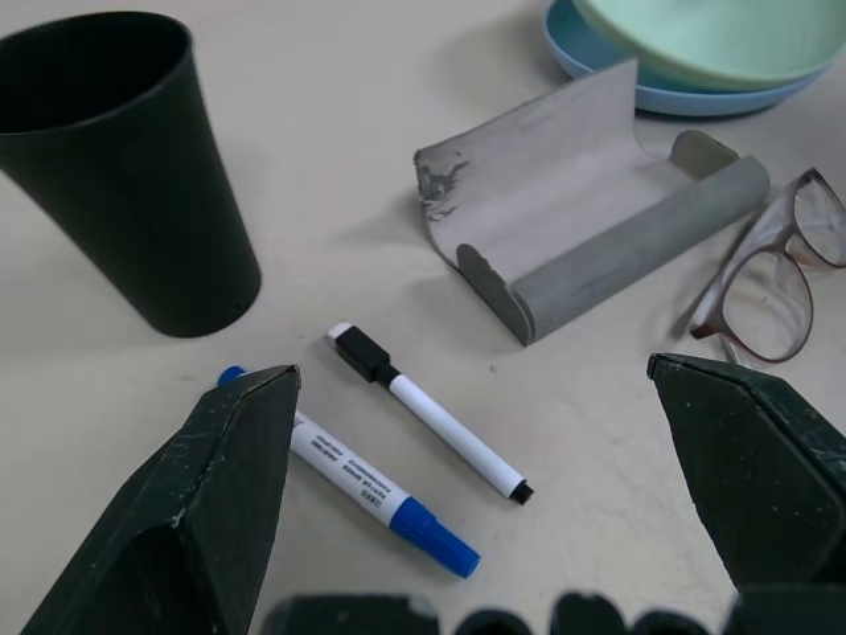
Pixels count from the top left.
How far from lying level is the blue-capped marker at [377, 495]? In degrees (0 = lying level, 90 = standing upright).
0°.
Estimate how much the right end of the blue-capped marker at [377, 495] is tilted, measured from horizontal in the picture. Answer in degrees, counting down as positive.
38
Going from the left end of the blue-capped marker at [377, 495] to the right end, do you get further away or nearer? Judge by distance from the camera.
Nearer.
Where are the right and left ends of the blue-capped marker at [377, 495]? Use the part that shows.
[473, 571] and [287, 423]
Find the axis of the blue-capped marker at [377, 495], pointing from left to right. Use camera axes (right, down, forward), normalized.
(0.79, 0.47, -0.39)
